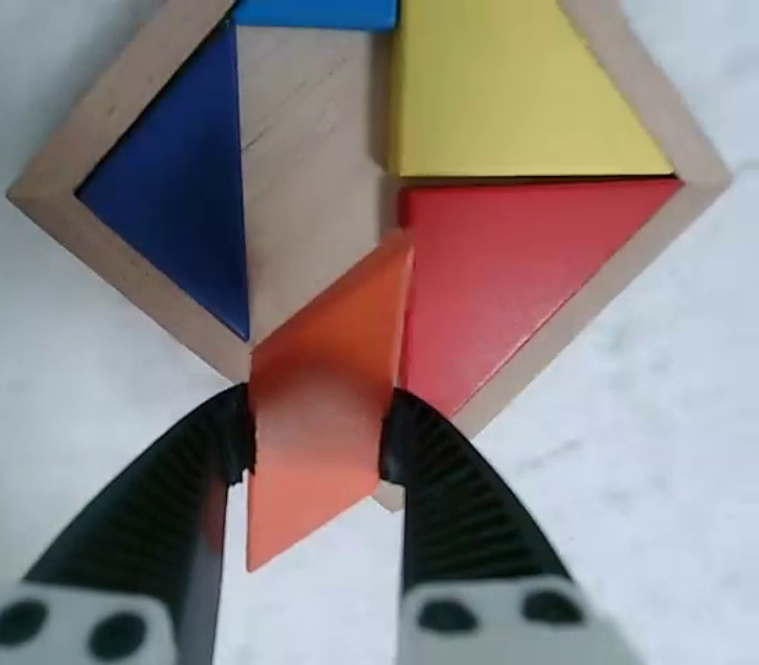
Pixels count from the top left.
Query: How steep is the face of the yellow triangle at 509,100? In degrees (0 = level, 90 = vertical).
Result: 1°
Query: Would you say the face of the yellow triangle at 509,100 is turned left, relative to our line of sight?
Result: No
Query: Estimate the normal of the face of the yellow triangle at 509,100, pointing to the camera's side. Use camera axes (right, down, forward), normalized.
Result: x=0.21, y=0.25, z=-0.94
